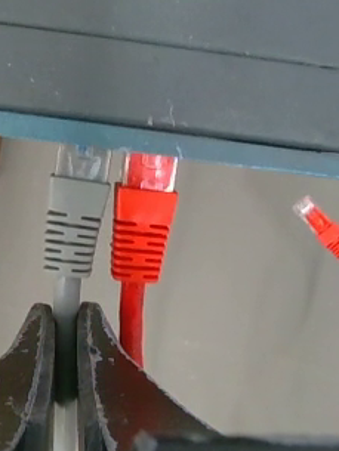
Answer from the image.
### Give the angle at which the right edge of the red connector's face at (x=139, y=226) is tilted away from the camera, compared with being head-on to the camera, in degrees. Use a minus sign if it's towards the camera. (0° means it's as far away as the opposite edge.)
9

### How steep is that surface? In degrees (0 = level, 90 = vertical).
12°.

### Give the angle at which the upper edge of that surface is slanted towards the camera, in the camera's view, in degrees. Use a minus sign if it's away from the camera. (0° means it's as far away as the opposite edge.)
18

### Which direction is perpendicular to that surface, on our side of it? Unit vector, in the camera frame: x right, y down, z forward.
x=0.20, y=0.30, z=-0.93

